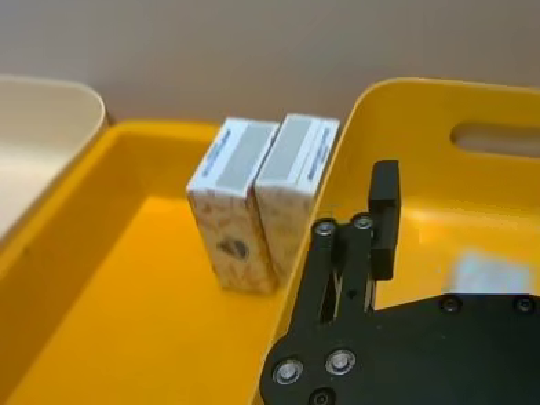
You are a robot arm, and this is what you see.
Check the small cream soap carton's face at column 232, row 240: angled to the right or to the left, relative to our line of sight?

Left.

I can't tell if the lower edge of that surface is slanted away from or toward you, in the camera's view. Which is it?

Away.

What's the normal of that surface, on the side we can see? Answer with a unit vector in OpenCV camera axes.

[-0.29, 0.75, -0.59]

